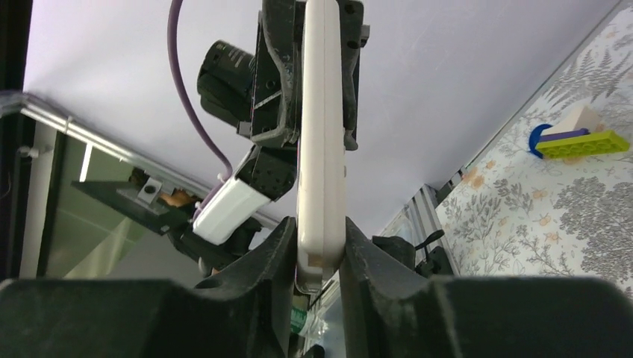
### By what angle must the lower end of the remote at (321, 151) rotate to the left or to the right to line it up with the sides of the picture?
0°

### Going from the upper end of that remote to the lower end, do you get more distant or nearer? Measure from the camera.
nearer

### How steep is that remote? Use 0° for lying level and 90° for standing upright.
20°

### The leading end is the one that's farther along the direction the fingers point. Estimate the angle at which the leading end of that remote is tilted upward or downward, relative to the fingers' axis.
15° upward

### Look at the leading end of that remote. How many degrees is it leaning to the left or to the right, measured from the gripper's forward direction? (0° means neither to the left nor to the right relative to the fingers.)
1° to the right

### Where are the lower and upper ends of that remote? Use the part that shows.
(320, 290) and (322, 0)

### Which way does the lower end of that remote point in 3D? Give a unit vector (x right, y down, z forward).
[-0.01, 0.90, -0.43]

